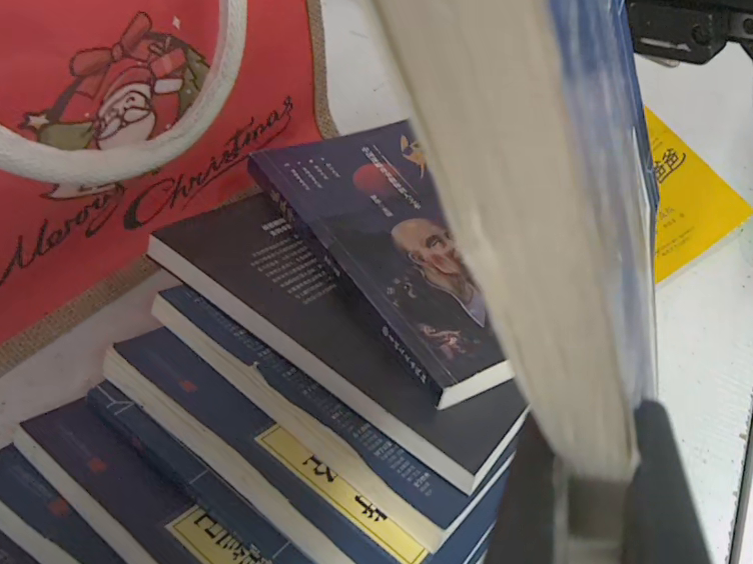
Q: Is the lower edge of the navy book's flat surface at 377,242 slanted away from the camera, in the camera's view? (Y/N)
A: N
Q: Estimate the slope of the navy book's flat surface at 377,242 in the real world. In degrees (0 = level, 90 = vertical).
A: 9 degrees
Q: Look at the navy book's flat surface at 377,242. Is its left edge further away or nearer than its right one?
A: Nearer
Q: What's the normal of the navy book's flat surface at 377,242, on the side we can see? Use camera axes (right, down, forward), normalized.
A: x=0.15, y=-0.62, z=-0.77
